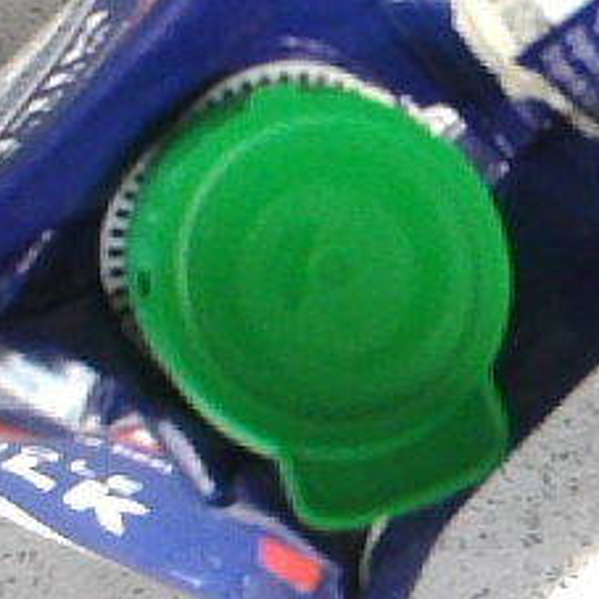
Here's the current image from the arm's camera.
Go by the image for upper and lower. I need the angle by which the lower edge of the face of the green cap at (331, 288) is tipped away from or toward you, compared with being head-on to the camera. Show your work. Normal (right, down, forward): (0.22, 0.01, -0.98)
Result: 0°
